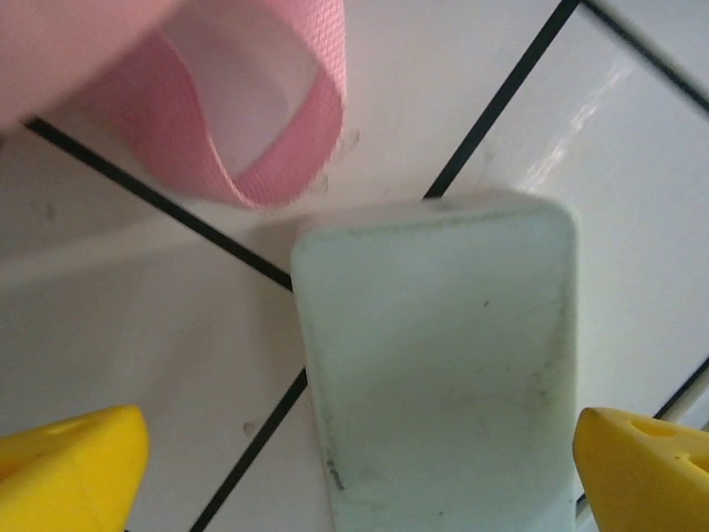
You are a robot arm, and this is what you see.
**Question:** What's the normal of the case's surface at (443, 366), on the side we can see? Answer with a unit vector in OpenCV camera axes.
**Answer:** (0.05, 0.25, -0.97)

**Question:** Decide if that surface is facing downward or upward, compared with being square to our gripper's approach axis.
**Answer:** Up

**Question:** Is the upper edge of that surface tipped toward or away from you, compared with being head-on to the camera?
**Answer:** Toward

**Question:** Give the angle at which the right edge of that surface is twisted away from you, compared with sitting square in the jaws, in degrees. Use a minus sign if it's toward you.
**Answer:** 3

